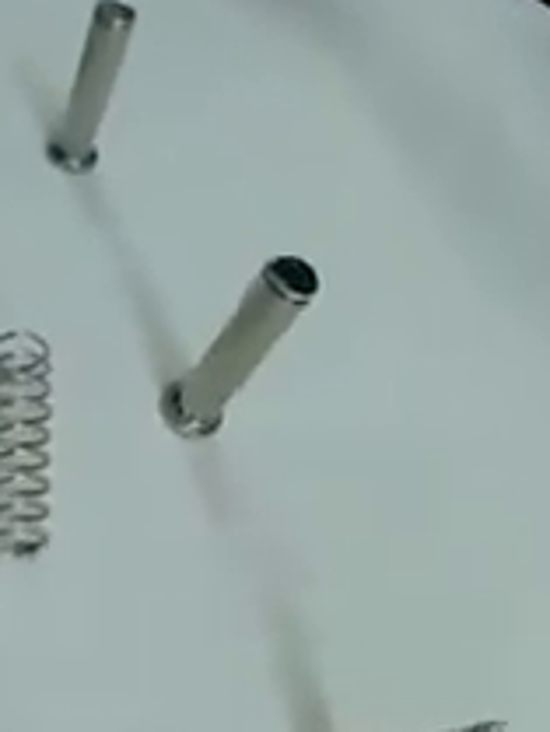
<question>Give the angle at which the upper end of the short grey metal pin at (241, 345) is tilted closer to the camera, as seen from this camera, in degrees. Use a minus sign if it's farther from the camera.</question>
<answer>47</answer>
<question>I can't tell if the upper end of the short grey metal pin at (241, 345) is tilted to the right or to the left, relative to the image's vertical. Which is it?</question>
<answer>Right.</answer>
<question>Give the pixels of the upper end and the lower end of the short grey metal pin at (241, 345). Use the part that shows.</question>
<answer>(304, 259) and (175, 430)</answer>
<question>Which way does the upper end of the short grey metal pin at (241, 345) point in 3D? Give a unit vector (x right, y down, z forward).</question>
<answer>(0.48, -0.53, -0.70)</answer>
